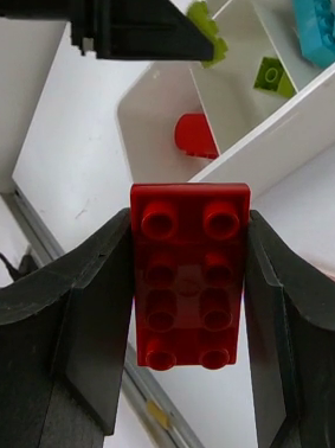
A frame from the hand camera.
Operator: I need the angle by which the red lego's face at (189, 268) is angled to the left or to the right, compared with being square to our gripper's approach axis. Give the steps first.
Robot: Normal (right, down, forward): (-0.05, 0.42, -0.90)
Fingers: (0.06, -0.84, 0.53)
Result: right by 3°
